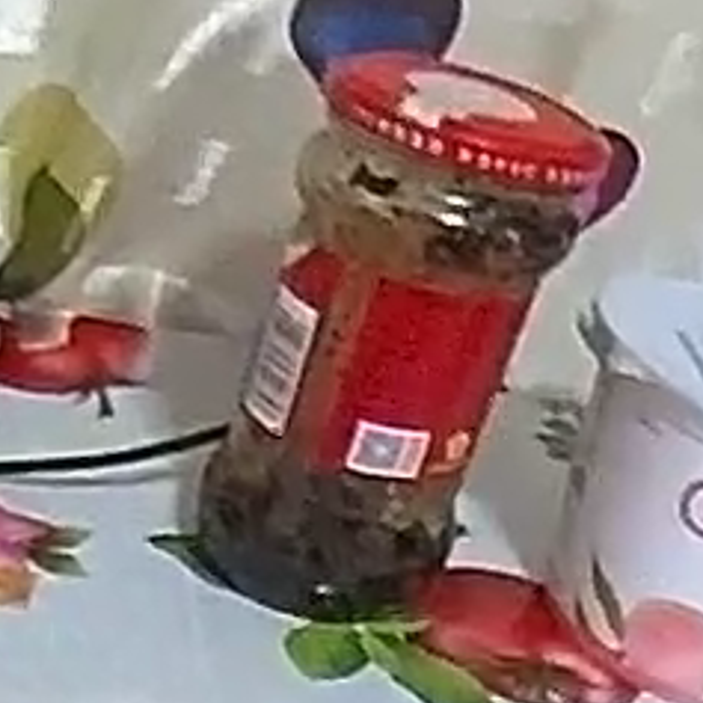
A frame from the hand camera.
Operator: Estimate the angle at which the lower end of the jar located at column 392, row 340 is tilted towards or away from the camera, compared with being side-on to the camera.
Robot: Away by 22 degrees.
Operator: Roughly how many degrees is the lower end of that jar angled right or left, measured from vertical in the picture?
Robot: Left by 19 degrees.
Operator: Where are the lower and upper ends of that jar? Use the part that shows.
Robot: column 300, row 612 and column 490, row 73
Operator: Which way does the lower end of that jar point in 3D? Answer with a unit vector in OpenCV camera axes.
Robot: x=-0.27, y=0.88, z=0.38
